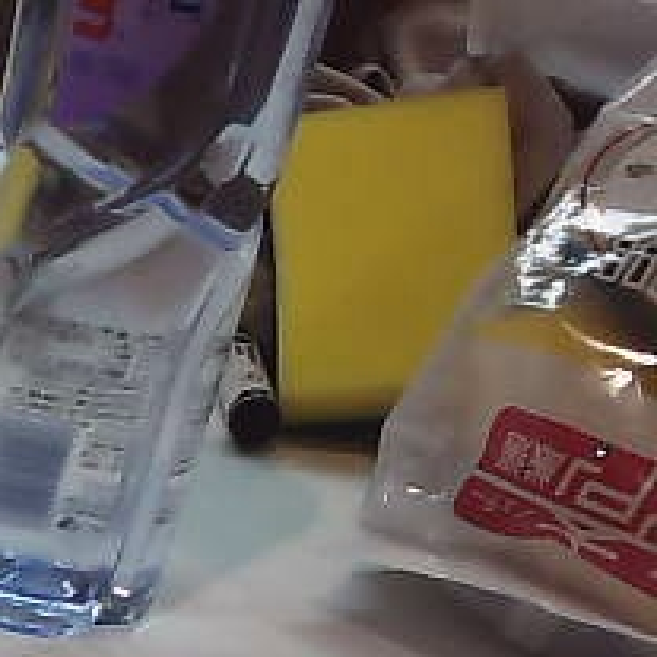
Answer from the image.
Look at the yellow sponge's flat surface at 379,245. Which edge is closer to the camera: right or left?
the left edge
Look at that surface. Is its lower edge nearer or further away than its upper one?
nearer
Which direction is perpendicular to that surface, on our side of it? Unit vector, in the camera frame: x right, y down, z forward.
[0.16, -0.34, -0.93]
